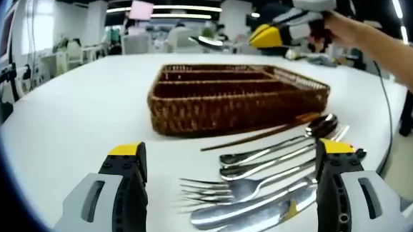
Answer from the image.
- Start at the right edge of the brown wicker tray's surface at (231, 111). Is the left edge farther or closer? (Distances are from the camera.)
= Closer
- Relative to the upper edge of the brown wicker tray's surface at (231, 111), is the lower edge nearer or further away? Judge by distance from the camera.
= Further away
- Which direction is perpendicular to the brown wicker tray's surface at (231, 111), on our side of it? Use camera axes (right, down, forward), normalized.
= (0.18, 0.44, -0.88)
